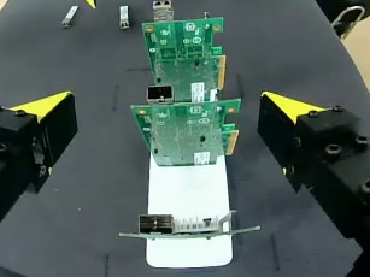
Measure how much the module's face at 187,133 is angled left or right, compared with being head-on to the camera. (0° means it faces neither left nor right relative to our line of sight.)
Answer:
5° right
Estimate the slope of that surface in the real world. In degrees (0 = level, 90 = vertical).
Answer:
89°
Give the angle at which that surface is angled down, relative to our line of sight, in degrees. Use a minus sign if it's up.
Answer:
65
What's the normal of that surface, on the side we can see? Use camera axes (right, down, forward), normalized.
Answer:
x=0.03, y=0.91, z=-0.41
